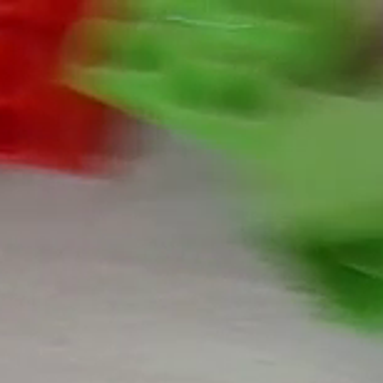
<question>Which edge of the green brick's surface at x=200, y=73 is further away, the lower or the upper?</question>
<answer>The upper edge</answer>
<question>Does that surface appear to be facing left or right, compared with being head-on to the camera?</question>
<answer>Left</answer>
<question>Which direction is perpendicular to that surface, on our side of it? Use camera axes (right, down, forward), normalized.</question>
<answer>(-0.38, -0.15, -0.91)</answer>
